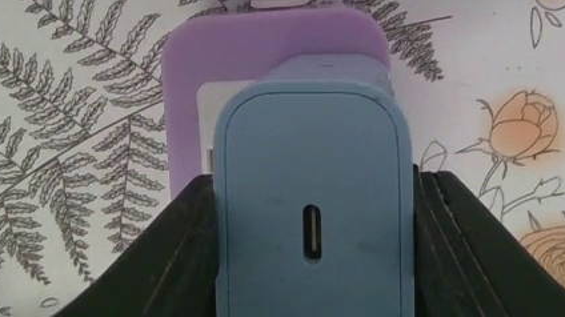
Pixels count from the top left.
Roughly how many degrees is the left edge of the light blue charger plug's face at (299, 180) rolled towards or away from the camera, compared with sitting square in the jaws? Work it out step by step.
Normal (right, down, forward): (-0.11, 0.24, -0.96)
Line between the fingertips: (1.00, 0.01, -0.09)
Result: away by 1 deg
